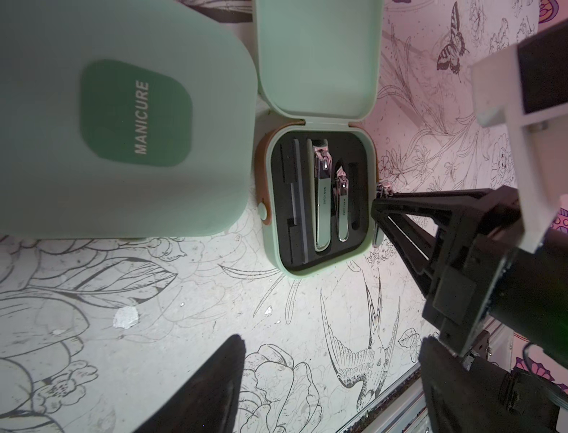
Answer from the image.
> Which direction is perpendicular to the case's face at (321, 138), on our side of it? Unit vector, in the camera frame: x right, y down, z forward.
(0.46, 0.13, -0.88)
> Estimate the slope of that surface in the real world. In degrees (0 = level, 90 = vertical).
1 degree.
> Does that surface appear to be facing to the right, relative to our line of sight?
Yes.
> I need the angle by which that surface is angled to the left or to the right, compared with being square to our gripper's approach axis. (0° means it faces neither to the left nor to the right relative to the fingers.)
40 degrees right.
